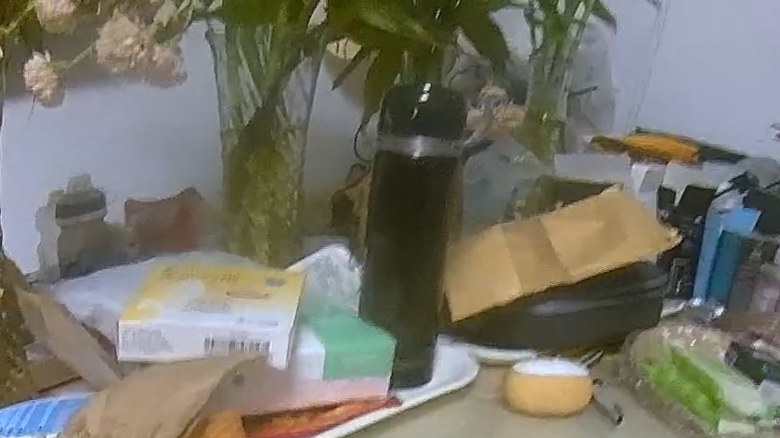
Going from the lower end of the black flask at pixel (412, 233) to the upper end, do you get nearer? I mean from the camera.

yes

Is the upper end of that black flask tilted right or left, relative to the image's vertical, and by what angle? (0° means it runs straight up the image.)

right by 4°

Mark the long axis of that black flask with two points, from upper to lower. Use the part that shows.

(424, 82) and (404, 387)

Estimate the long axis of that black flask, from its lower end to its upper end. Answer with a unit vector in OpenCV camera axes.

[0.04, -0.98, -0.17]

